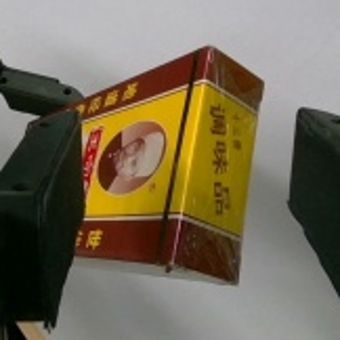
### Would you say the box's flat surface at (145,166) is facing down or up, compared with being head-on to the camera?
up

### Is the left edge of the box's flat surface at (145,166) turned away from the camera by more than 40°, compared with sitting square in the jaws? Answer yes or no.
yes

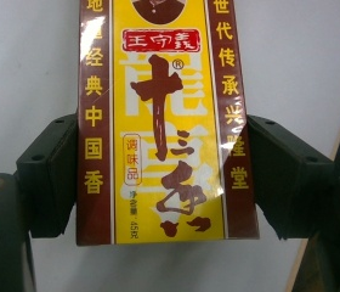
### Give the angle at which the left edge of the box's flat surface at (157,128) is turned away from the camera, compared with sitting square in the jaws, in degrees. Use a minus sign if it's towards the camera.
-3

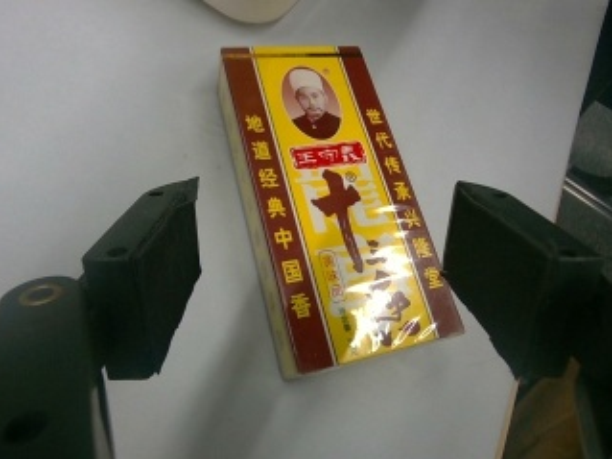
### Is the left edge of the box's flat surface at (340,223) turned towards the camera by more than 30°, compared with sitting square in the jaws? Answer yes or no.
no

